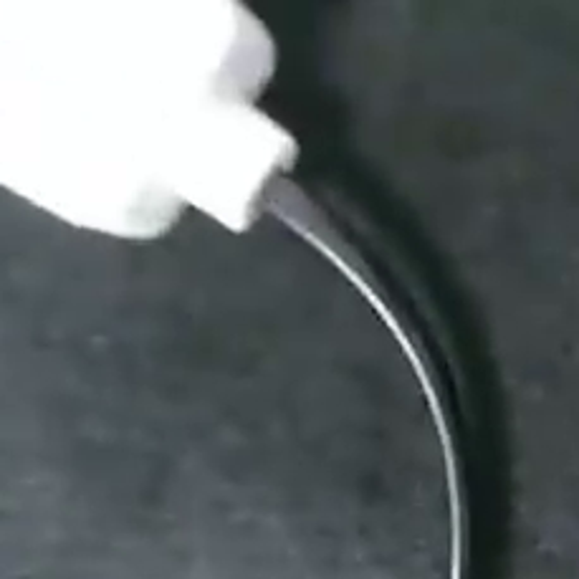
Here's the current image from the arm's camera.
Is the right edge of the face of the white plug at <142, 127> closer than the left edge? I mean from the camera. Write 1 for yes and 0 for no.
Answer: 1
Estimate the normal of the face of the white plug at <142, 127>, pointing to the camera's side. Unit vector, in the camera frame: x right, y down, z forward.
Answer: x=-0.32, y=0.22, z=-0.92
